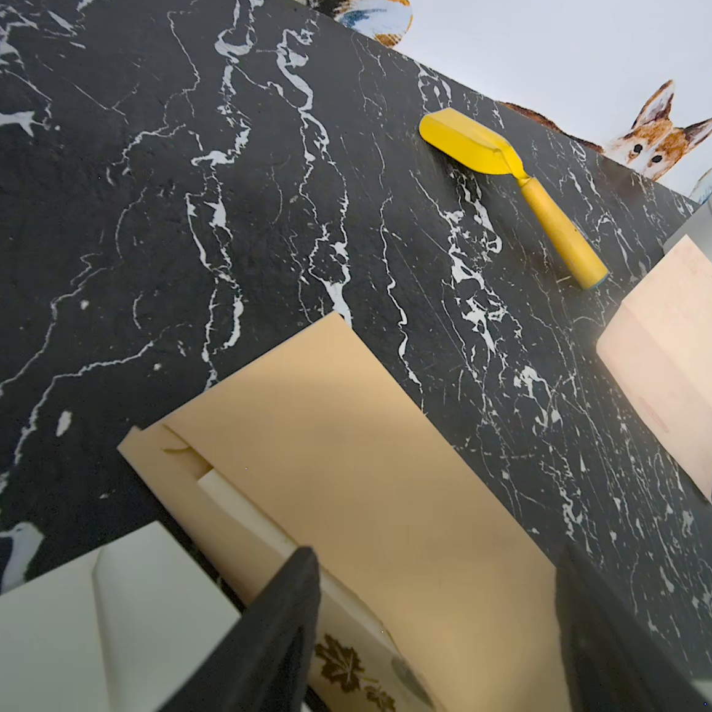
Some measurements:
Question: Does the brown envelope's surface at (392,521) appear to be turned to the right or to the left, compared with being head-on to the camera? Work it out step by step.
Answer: Normal (right, down, forward): (0.35, -0.45, -0.82)
Result: Right

